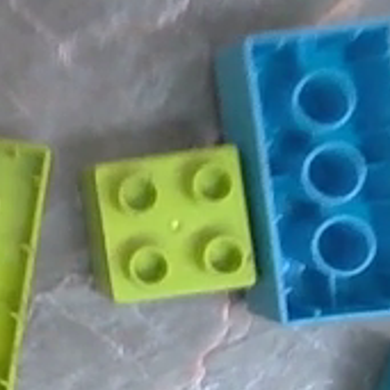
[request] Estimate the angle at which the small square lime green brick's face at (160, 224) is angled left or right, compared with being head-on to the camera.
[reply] 14 degrees right
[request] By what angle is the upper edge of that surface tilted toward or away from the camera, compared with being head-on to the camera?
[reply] 2 degrees toward
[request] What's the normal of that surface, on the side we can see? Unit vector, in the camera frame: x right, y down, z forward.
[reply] (0.28, -0.01, -0.96)
